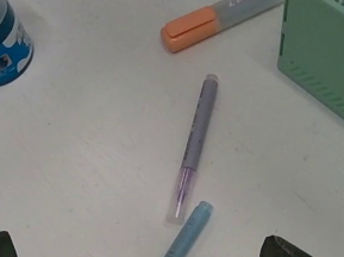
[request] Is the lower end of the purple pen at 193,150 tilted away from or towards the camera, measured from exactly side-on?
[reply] Towards the camera
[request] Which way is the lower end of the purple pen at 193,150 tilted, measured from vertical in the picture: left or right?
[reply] Left
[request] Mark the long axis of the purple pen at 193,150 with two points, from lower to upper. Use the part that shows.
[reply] 174,222 and 213,75
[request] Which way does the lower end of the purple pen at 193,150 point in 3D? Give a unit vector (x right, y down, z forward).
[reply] x=-0.25, y=0.87, z=-0.43
